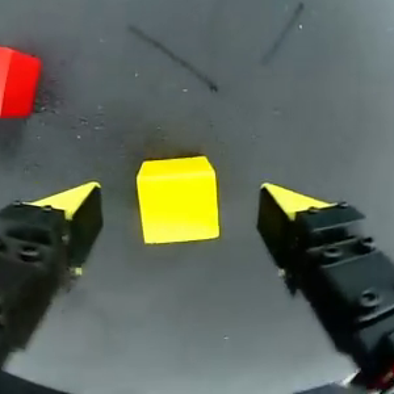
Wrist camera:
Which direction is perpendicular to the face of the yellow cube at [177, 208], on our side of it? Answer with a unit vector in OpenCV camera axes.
[0.10, 0.35, -0.93]
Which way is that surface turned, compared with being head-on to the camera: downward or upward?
down
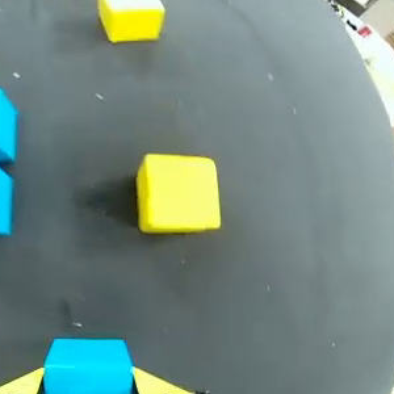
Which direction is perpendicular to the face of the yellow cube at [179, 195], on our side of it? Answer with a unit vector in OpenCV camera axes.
[0.33, -0.18, -0.93]
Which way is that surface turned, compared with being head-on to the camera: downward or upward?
up
